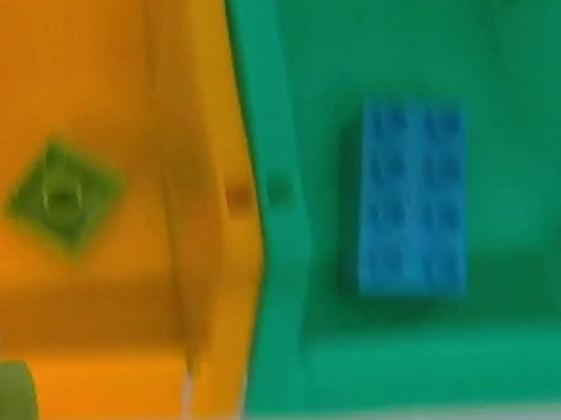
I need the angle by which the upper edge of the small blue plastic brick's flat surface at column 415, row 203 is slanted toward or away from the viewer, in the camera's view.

18° away

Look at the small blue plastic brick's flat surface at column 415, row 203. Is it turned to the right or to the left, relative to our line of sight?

right

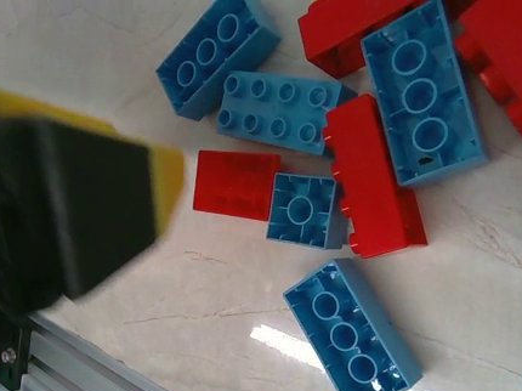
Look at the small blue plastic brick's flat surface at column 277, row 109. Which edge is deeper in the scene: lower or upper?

upper

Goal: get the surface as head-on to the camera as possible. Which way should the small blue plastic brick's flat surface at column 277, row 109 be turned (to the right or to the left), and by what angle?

turn it 32° right

